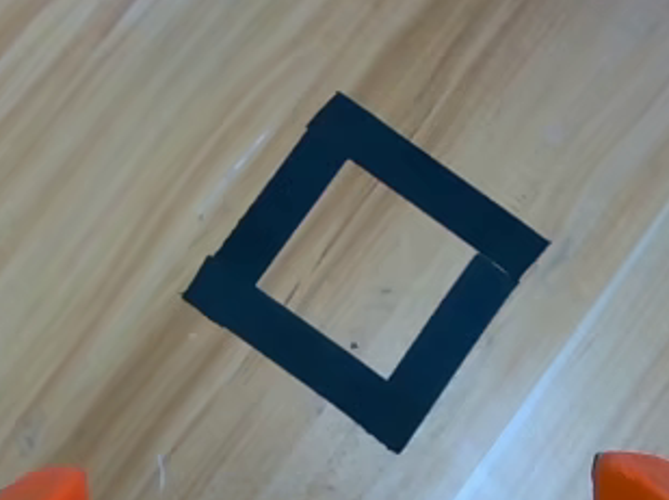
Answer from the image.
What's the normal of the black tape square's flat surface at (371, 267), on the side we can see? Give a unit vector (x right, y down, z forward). (0.03, -0.29, -0.96)
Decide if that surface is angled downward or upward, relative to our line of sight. up
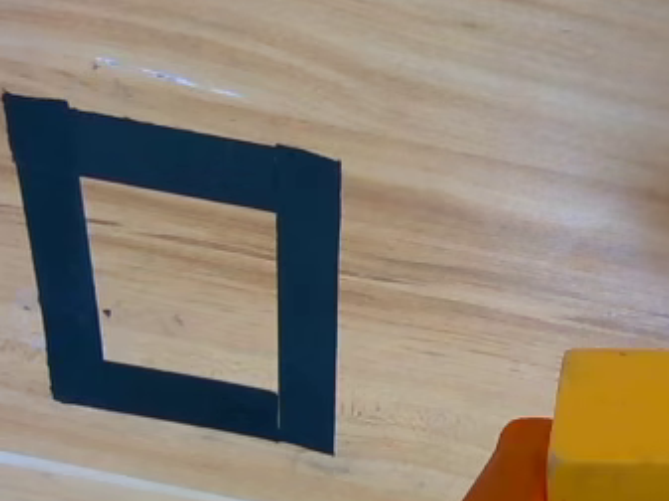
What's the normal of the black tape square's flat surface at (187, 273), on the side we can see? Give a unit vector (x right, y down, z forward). (-0.41, 0.27, -0.87)
